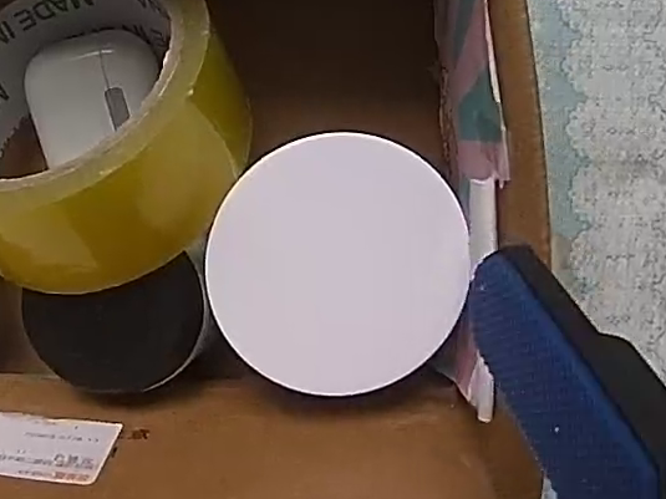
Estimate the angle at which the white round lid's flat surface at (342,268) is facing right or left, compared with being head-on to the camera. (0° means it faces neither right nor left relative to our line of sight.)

1 deg right

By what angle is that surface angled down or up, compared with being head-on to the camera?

7 deg down

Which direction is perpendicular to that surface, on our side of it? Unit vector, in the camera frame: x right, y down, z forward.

x=0.00, y=0.09, z=-1.00

